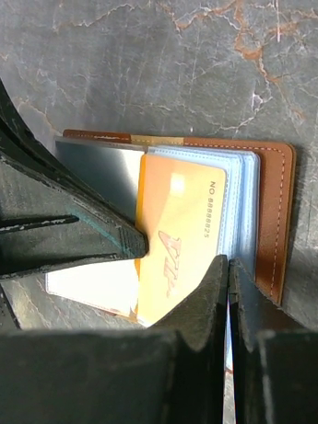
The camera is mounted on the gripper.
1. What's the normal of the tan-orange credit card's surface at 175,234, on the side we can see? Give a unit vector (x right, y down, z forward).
(-0.75, 0.06, -0.66)
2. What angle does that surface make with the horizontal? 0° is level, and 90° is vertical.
3 degrees
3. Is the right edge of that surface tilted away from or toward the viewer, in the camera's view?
toward
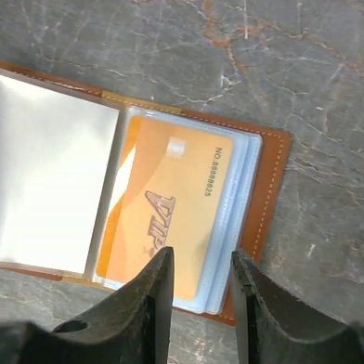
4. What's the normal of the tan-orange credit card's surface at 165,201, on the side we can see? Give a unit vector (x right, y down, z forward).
(-0.12, 0.00, -0.99)
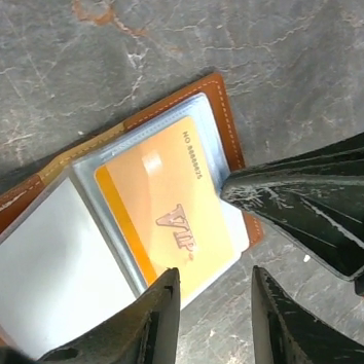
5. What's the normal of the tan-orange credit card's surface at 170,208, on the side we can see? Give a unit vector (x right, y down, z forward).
(0.60, 0.18, -0.78)
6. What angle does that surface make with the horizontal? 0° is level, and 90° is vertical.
1 degree
